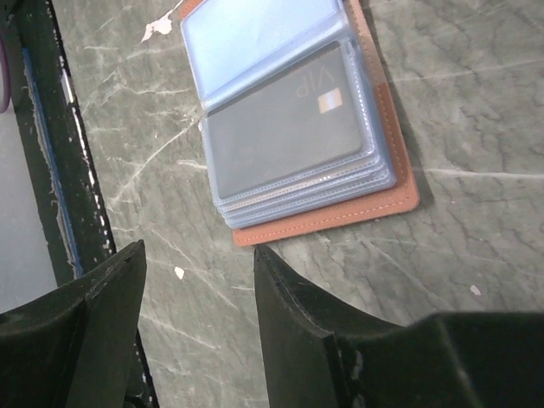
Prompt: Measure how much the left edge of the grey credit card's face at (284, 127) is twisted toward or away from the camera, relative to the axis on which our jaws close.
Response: 43 deg away

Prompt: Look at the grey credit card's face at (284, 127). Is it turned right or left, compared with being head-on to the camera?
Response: left

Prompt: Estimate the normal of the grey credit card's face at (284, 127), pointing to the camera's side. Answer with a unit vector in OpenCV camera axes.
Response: x=-0.56, y=-0.03, z=-0.83

